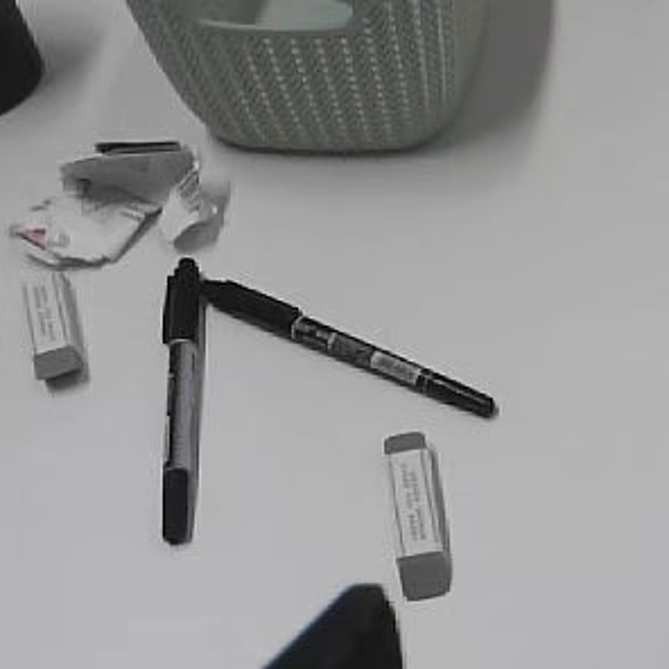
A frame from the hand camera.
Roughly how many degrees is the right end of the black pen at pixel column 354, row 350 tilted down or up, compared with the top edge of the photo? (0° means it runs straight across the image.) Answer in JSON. {"direction": "down", "degrees": 23}
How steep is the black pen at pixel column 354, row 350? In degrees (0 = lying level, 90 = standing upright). 1 degree.
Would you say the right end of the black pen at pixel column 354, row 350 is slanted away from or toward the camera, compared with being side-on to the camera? Toward.
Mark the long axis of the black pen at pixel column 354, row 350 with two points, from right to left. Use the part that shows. column 496, row 412 and column 200, row 284
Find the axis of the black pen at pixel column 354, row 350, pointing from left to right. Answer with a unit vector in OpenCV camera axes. x=0.78, y=0.34, z=-0.53
